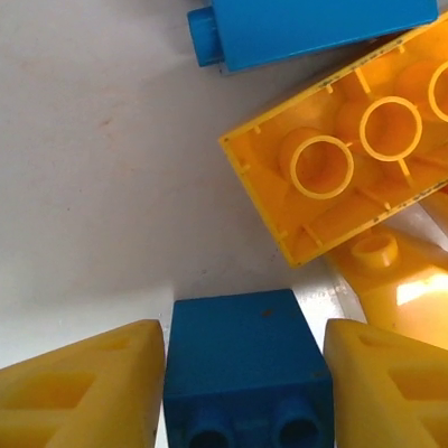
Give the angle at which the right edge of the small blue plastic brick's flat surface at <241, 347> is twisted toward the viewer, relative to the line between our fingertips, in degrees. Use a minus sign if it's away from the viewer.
2
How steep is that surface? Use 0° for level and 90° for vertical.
89 degrees
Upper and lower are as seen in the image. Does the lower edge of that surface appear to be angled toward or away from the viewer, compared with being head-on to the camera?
toward
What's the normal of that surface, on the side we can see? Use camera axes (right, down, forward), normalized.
[-0.05, -0.96, -0.27]
